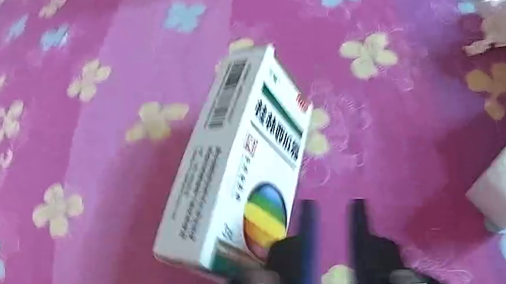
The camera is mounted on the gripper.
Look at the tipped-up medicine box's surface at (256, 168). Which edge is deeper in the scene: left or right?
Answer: Right.
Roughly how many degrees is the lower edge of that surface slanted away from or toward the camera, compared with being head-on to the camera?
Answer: 5 deg toward.
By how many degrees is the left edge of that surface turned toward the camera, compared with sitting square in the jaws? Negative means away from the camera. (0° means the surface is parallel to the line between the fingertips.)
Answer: 61
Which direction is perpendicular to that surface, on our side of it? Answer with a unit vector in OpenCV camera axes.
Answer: x=0.77, y=-0.10, z=-0.63
